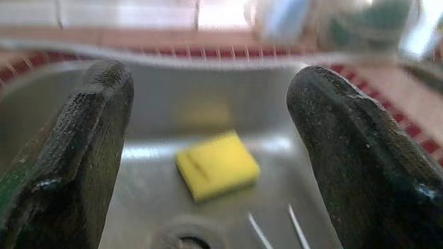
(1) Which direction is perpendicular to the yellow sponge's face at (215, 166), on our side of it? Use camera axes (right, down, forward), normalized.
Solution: x=0.17, y=-0.59, z=-0.79
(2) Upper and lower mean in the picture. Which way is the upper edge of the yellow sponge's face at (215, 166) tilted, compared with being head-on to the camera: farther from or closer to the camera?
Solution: Farther.
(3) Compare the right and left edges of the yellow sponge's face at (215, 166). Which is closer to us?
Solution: Left.
